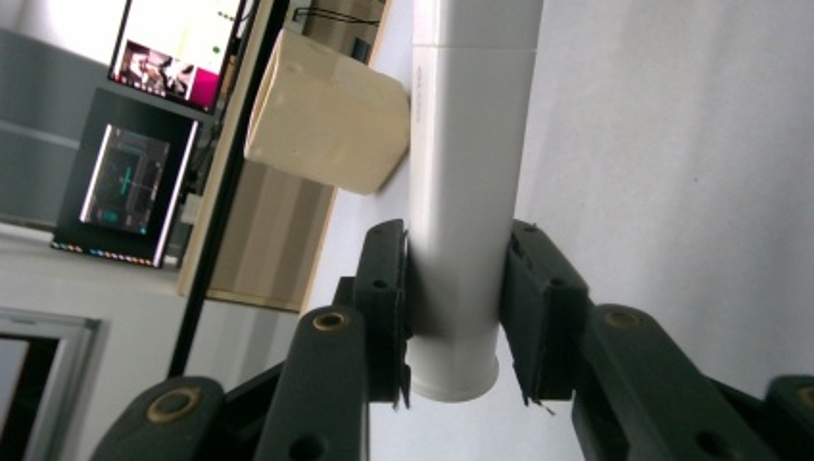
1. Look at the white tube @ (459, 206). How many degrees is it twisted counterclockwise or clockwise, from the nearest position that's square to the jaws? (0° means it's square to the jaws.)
clockwise by 1°
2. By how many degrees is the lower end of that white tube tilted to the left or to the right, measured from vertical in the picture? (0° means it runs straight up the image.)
to the left by 3°
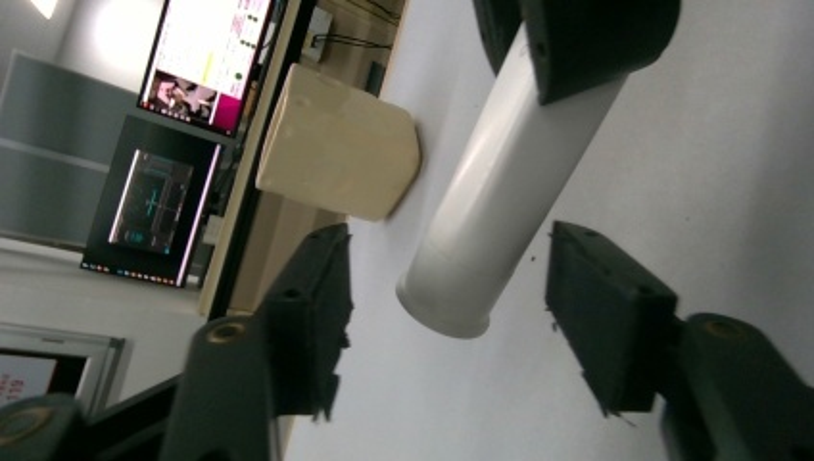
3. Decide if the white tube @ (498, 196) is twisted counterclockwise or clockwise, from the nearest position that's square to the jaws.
clockwise
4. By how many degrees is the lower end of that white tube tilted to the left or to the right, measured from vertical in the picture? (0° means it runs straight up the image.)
to the left by 26°
